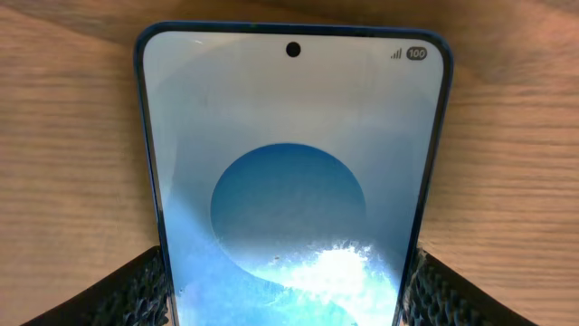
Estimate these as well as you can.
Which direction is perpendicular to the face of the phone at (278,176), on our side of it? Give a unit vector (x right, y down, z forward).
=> x=0.03, y=0.29, z=-0.96
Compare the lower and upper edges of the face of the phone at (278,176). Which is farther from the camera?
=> lower
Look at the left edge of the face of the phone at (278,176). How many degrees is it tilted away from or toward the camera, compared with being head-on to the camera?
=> 0 deg
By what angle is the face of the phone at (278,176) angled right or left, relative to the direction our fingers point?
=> 2 deg right
